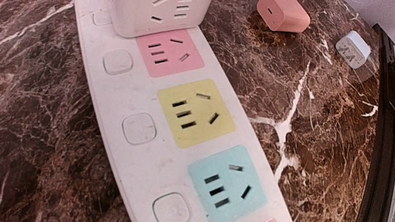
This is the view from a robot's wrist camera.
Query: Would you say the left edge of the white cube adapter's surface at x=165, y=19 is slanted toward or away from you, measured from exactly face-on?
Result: Toward.
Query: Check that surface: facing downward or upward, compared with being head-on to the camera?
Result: Down.
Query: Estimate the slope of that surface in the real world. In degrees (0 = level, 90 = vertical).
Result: 87°.
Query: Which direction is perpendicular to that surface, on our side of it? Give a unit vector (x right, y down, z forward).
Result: x=0.38, y=0.88, z=-0.28
